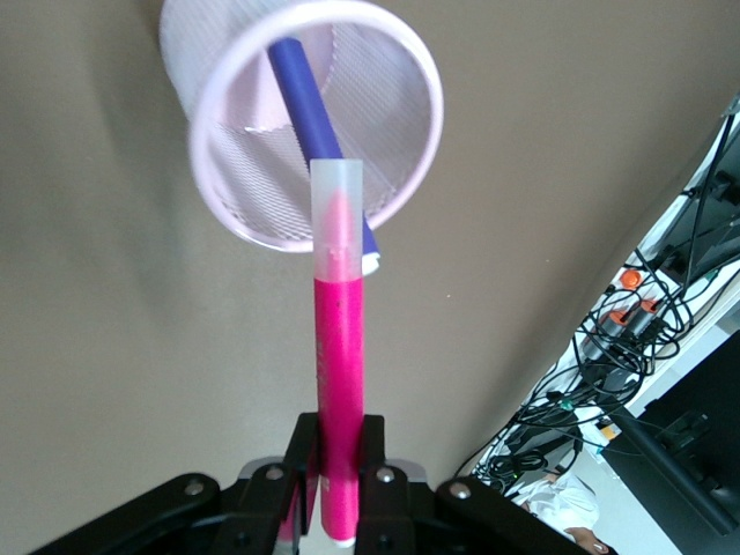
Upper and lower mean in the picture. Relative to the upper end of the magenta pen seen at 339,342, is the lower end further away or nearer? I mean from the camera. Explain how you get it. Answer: Ends: lower 341,546; upper 338,159
Axis, upper to lower (right, down, forward): [-0.01, 0.97, 0.24]
Result: further away
